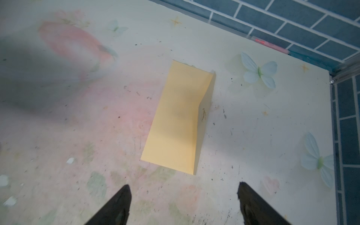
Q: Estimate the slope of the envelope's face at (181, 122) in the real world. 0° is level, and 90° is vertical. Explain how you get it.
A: Normal (right, down, forward): x=0.12, y=-0.30, z=-0.95
Up: x=0.11, y=-0.30, z=-0.95
Result: 0 degrees.
